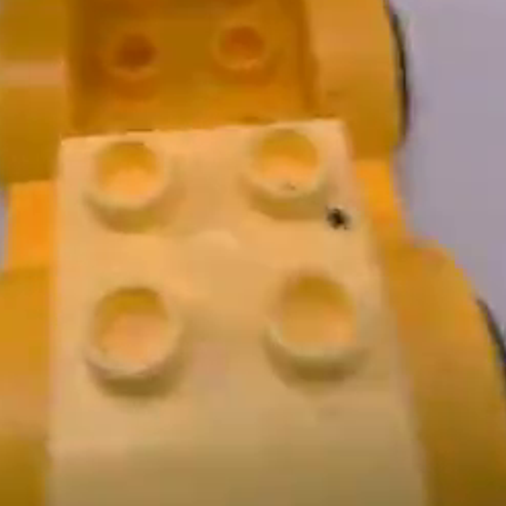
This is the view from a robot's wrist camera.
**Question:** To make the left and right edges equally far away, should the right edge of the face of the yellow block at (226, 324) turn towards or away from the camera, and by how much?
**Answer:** 0°

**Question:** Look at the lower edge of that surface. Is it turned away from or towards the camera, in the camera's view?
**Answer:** Towards the camera

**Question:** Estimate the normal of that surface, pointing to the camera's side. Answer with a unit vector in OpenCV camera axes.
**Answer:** (0.03, -0.51, -0.86)

